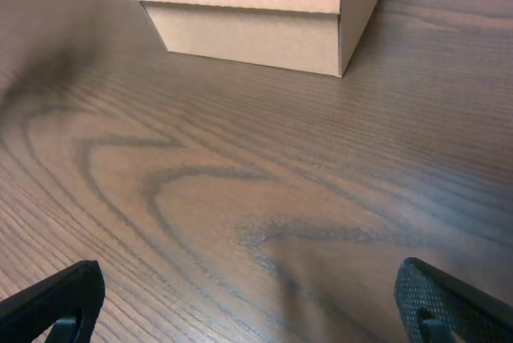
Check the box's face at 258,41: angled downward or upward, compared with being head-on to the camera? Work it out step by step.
Normal (right, down, forward): x=-0.45, y=0.84, z=-0.29
Result: down
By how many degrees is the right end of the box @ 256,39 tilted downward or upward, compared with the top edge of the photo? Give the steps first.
Ends: right 368,46; left 144,32
Result: 3° down
